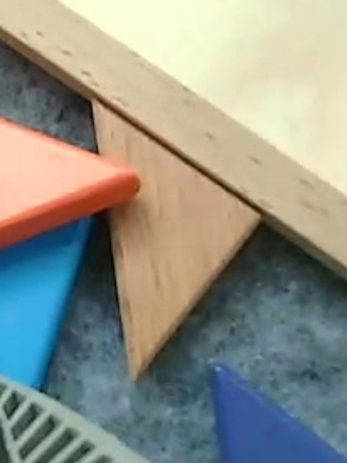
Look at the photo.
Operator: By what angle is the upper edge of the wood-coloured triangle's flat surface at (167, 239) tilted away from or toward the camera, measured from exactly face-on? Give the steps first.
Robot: Normal (right, down, forward): (0.03, -0.13, -0.99)
Result: Away by 7 deg.
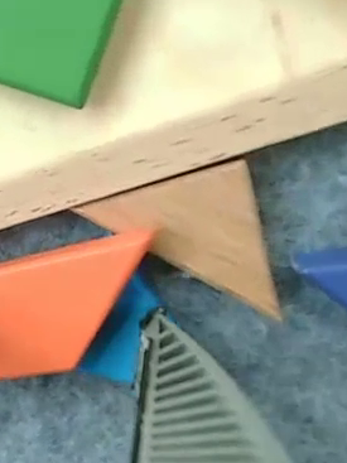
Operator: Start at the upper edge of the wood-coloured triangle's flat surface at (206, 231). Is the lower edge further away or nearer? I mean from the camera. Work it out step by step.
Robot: Normal (right, down, forward): (0.03, 0.29, -0.96)
Result: Further away.
